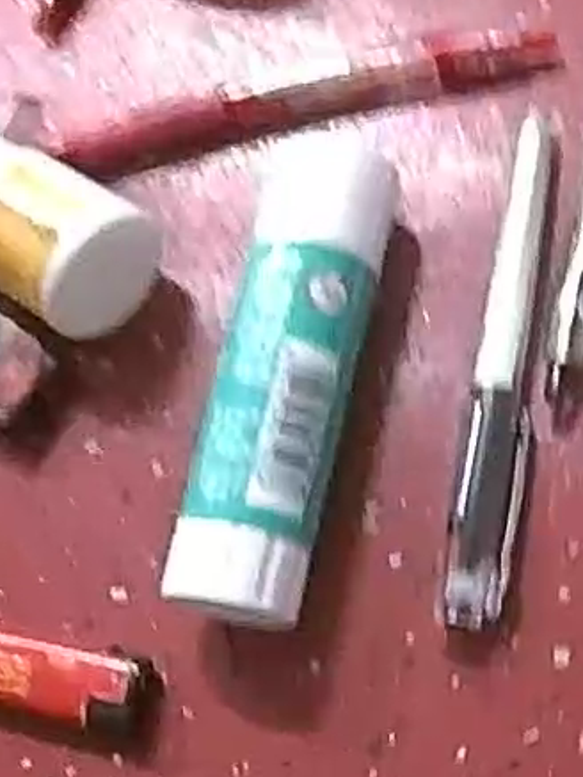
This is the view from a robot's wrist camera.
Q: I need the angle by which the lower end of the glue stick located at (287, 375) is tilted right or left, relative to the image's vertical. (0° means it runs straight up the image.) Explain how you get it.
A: Ends: lower (228, 621); upper (349, 133)
Result: 14 deg left
